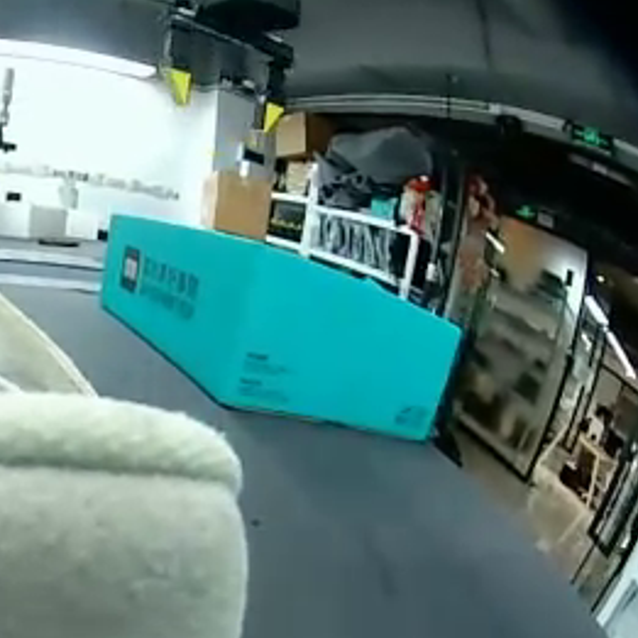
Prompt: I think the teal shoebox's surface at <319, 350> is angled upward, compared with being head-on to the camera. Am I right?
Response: nope

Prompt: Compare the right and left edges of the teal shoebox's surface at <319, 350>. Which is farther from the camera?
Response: right

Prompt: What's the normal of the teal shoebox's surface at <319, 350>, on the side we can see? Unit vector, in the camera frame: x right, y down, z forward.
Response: [0.61, 0.28, -0.75]

